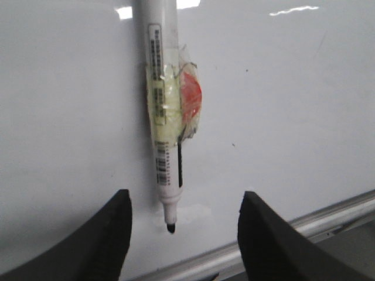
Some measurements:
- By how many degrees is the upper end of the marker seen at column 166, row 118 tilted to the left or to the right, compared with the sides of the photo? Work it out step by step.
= Ends: upper column 160, row 0; lower column 171, row 233
Result: 3 degrees left
